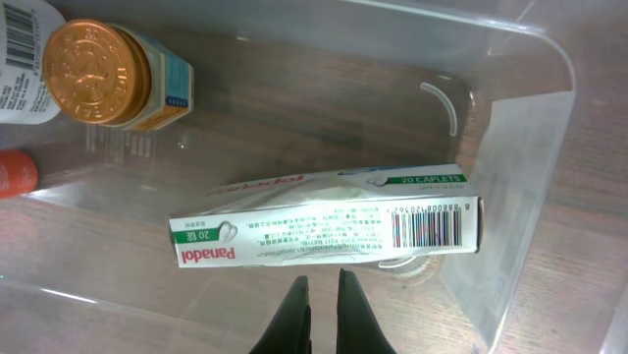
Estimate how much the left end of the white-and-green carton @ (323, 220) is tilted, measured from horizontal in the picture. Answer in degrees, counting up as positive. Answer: -6
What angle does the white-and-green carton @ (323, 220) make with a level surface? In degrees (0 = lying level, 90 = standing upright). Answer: 1°
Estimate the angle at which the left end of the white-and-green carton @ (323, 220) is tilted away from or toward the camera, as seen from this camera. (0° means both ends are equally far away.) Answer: 5° away
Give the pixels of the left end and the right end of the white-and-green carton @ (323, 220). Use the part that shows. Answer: (169, 236) and (481, 202)
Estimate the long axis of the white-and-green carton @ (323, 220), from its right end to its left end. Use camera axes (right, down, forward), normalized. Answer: [-0.99, 0.12, 0.08]
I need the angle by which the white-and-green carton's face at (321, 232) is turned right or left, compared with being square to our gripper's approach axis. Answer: 5° left
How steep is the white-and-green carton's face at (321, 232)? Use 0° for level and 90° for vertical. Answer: 1°
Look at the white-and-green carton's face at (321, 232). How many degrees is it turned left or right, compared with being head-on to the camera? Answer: 3° left
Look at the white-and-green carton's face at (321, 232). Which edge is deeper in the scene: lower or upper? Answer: Lower
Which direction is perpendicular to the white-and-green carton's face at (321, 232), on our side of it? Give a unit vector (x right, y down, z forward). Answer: [-0.08, 0.18, -0.98]
